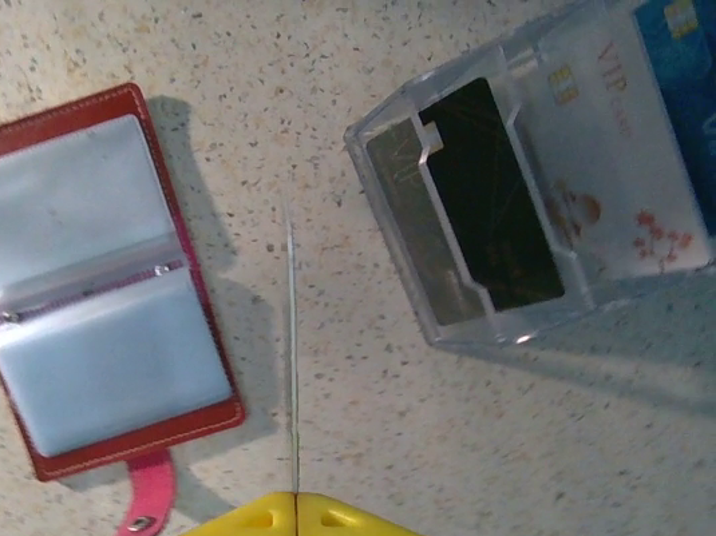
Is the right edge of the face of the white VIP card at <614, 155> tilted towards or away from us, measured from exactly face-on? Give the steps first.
Normal (right, down, forward): x=-0.78, y=0.36, z=-0.51
Result: Towards
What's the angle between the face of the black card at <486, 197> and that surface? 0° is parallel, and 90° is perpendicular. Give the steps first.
Normal (right, down, forward): x=-0.51, y=0.26, z=-0.82
Other normal: x=-0.78, y=0.36, z=-0.51
Result: 25°
